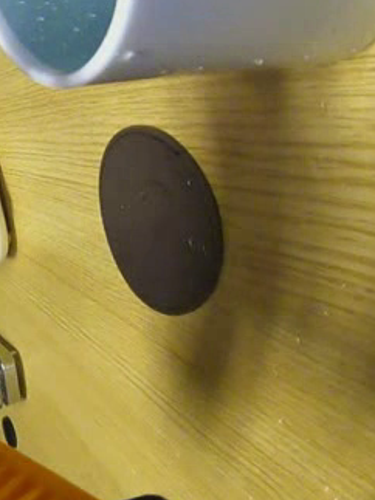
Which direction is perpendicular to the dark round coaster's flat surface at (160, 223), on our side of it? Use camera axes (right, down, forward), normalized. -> [-0.72, 0.30, -0.63]
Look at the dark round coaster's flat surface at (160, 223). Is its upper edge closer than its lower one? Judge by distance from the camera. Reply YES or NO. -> YES
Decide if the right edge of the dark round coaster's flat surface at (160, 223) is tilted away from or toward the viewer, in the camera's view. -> toward
